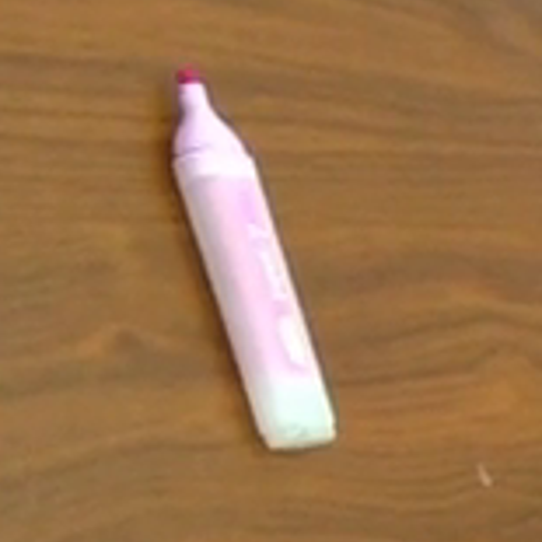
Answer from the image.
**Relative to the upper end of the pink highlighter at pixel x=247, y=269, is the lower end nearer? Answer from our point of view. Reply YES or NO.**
YES

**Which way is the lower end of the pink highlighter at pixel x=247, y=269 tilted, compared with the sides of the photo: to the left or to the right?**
right

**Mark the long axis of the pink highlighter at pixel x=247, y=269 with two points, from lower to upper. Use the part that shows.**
x=304, y=447 and x=183, y=71

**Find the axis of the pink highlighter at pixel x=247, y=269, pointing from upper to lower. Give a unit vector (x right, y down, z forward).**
(0.25, 0.92, -0.28)

